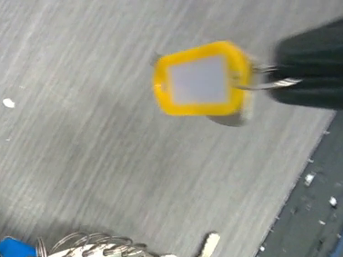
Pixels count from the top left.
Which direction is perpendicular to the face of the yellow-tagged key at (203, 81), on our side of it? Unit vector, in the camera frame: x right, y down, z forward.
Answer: (-0.80, 0.20, -0.57)
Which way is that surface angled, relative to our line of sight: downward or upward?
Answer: Down.
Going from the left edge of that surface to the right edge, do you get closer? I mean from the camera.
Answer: Yes.
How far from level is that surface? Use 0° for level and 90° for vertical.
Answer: 89 deg.
